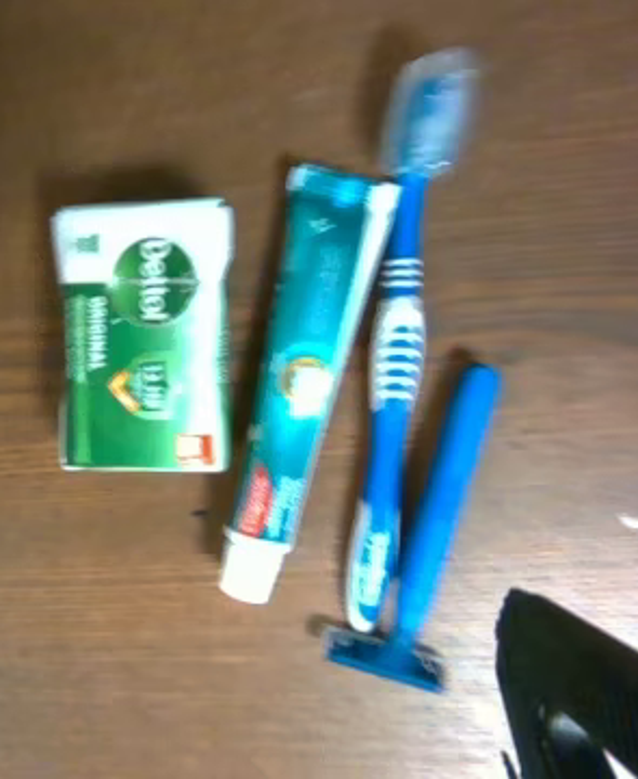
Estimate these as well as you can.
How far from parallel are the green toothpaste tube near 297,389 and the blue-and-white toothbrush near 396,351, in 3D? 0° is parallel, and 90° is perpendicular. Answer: 11°
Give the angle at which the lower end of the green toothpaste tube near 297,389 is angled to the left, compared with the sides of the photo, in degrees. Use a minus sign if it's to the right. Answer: 14
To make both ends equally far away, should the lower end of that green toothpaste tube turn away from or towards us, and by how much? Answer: 0°
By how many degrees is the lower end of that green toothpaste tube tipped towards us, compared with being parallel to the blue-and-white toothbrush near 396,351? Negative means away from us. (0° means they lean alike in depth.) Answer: 7
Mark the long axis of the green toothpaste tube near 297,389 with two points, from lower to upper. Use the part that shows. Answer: 243,601 and 351,171
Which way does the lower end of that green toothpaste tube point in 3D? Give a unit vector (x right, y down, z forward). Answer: [-0.24, 0.97, -0.01]
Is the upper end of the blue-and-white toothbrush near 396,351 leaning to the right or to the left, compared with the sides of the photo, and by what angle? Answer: 6° right
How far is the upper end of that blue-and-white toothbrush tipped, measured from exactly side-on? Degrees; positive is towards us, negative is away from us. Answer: 3
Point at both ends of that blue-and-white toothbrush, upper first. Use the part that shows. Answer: 428,51 and 363,632
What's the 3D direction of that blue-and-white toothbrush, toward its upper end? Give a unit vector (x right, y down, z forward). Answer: [0.09, -0.99, -0.11]
